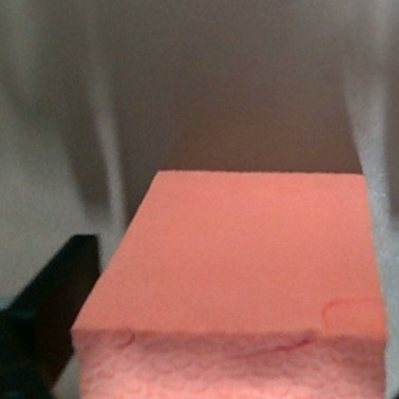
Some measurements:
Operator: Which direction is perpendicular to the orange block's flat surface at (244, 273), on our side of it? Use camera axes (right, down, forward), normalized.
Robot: (-0.05, -0.86, -0.51)
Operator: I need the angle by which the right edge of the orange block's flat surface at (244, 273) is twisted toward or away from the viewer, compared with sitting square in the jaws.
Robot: Away from the viewer by 2 degrees
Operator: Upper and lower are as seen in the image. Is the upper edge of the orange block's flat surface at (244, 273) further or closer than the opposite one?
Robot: Further
